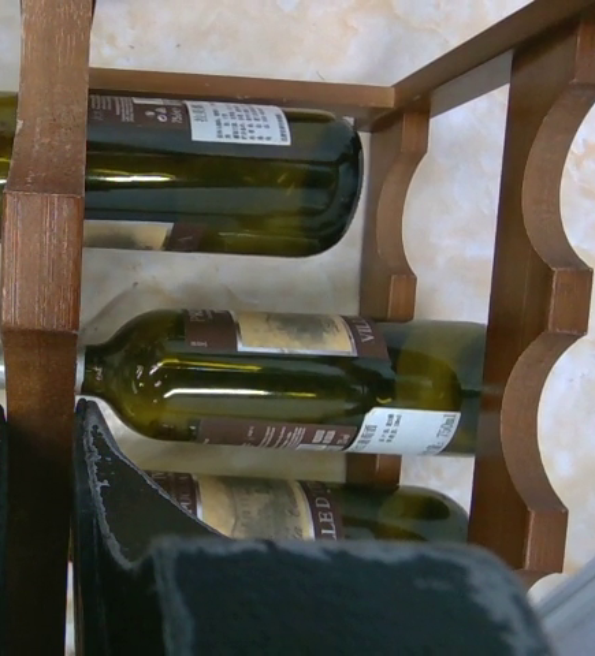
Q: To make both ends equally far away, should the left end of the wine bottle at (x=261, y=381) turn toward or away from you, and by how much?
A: turn it 16 degrees away from me
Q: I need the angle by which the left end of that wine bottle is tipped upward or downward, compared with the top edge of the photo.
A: 4 degrees up
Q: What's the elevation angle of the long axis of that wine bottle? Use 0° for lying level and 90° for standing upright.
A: 7 degrees
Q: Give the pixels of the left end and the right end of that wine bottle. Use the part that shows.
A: (x=77, y=368) and (x=483, y=398)
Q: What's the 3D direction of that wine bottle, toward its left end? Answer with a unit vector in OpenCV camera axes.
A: x=-0.95, y=-0.07, z=-0.30
